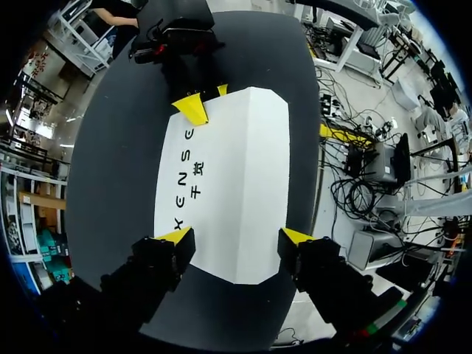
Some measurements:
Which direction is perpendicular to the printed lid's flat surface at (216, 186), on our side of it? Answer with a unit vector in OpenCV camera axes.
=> x=-0.54, y=-0.14, z=-0.83
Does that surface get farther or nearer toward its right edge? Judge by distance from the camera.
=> Nearer
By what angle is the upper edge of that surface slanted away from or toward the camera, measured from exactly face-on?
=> Away from the camera by 7 degrees
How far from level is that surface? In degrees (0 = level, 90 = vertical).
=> 27 degrees
